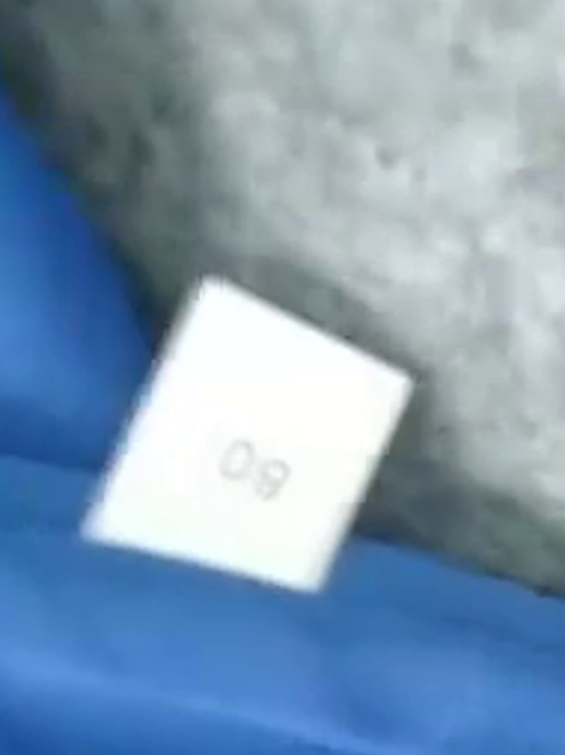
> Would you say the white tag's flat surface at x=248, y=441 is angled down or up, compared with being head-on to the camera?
down
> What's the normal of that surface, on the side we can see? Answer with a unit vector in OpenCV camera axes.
(-0.04, 0.17, -0.98)
